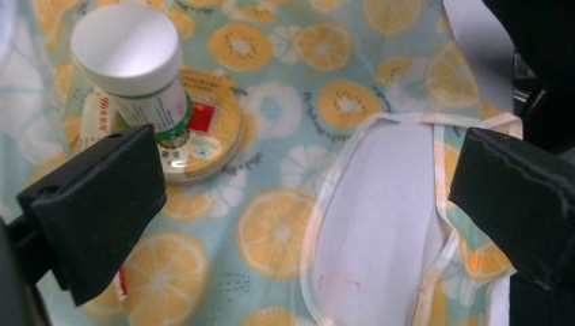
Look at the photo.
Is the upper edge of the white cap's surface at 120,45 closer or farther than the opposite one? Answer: farther
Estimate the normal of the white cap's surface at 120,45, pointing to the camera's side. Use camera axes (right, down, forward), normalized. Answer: x=0.18, y=-0.39, z=-0.91
